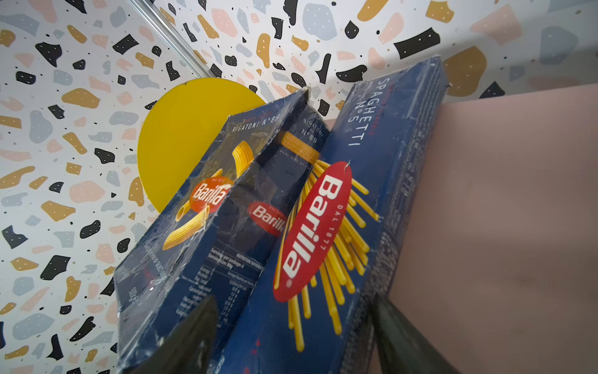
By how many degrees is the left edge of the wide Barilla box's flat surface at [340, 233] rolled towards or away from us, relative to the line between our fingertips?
Away by 35 degrees.

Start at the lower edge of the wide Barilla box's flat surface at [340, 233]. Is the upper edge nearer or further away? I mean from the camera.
Further away.

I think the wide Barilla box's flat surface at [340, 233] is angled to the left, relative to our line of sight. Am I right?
Yes.

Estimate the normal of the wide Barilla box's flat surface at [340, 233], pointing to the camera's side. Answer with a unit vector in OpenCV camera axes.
[-0.56, -0.58, -0.59]

